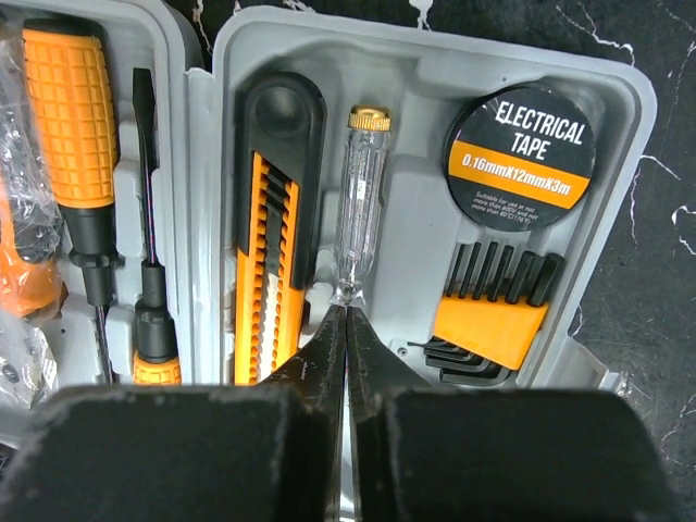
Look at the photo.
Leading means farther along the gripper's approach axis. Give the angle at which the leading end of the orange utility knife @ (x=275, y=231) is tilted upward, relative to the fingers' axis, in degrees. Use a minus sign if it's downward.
66
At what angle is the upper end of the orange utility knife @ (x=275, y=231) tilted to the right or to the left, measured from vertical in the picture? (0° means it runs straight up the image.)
3 degrees to the right
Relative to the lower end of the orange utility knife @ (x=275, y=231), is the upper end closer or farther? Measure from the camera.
closer
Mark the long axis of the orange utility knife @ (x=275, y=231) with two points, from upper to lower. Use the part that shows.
(x=285, y=72) and (x=266, y=385)
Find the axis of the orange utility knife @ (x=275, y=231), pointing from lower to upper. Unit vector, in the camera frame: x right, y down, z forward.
(0.13, -0.89, -0.43)
